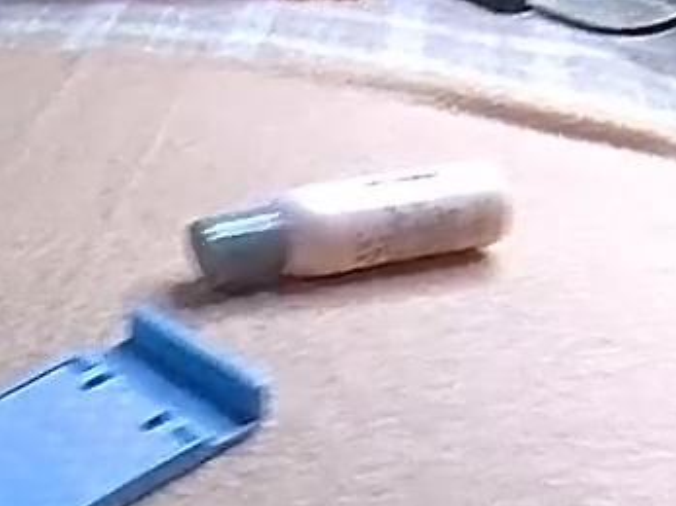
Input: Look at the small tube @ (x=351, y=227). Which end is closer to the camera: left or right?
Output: left
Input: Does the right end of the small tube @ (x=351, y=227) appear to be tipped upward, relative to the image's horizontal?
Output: yes
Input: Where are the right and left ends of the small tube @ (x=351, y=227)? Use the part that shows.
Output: (x=510, y=201) and (x=194, y=262)
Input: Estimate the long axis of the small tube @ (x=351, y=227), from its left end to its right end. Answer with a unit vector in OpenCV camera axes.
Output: [0.89, -0.23, 0.40]
